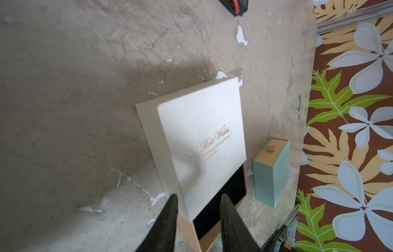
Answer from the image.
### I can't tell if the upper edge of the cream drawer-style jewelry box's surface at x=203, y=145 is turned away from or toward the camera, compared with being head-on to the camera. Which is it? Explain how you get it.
Normal (right, down, forward): (0.67, 0.11, -0.74)
Result: Toward.

